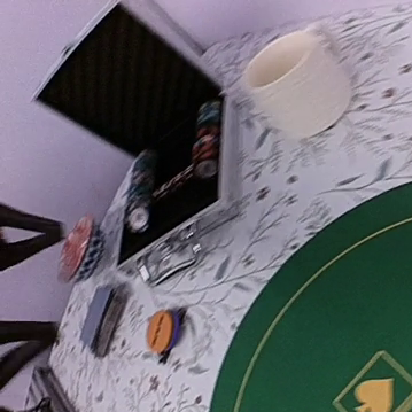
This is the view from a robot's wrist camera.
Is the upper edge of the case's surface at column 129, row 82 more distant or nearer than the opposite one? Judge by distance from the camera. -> Nearer.
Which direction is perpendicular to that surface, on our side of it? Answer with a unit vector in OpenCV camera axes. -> x=0.06, y=0.83, z=-0.56
